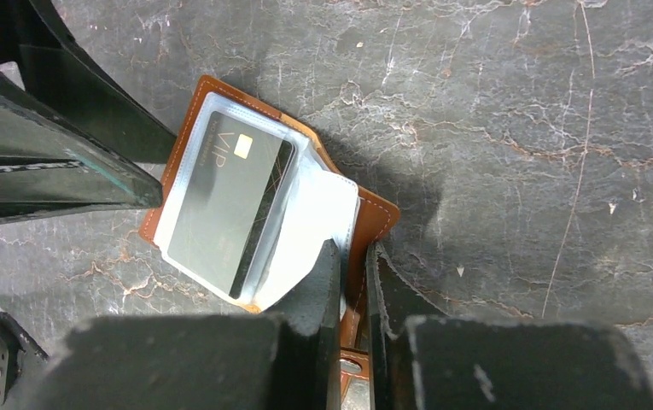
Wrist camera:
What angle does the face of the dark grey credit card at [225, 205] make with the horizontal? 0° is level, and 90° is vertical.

7°.

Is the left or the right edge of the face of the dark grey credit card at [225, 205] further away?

The left edge.

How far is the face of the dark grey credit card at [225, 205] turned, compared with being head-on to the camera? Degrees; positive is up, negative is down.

1

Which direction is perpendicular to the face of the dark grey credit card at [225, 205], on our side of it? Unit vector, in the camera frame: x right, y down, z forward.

[-0.46, -0.01, -0.89]

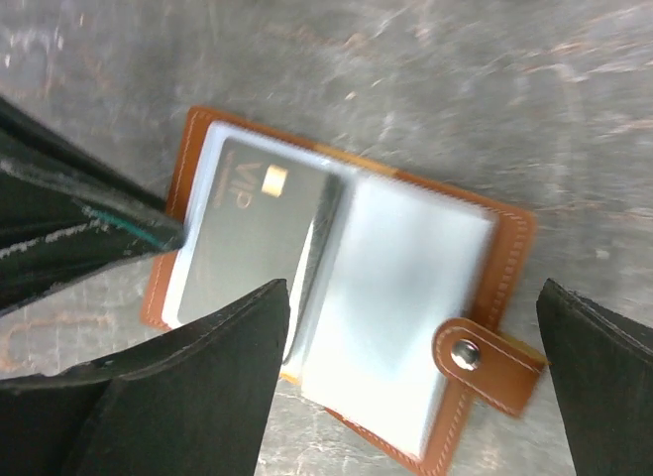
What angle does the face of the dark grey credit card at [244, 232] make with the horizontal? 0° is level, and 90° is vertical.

5°.

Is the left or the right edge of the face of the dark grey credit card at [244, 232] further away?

The left edge.

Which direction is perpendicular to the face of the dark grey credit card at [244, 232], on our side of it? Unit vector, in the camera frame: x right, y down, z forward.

[-0.28, 0.07, -0.96]

